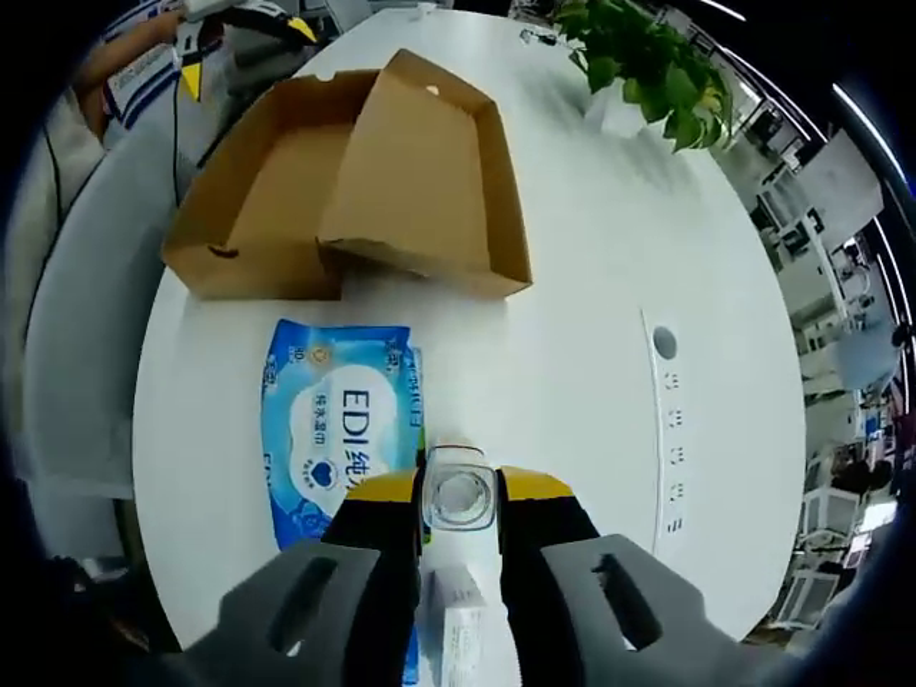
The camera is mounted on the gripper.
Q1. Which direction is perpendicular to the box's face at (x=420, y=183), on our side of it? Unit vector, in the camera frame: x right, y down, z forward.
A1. [0.63, -0.24, -0.74]

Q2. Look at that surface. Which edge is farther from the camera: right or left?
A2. right

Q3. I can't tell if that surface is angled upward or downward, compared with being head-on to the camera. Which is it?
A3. up

